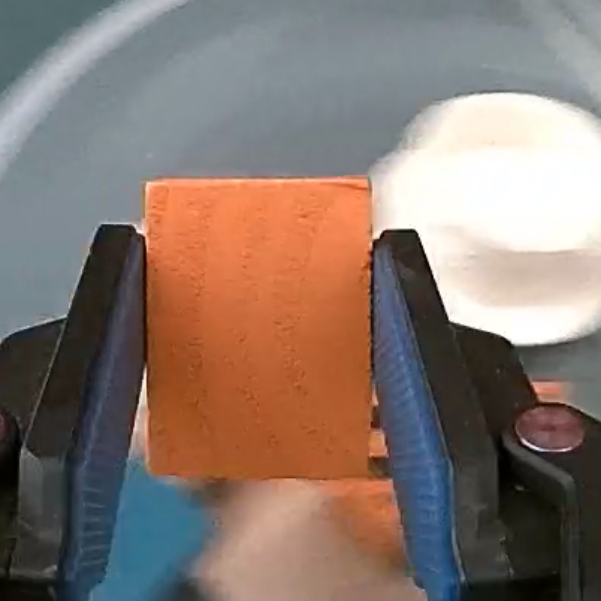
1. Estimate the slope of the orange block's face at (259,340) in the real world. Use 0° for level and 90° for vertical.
40°
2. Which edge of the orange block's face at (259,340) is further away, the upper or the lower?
Lower
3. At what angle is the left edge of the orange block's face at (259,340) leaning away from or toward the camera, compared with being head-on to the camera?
Away by 4°
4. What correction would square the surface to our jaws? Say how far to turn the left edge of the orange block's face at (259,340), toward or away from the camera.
Turn it toward the camera by 4°
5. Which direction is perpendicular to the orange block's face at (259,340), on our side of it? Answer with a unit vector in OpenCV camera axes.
x=-0.02, y=0.15, z=-0.99
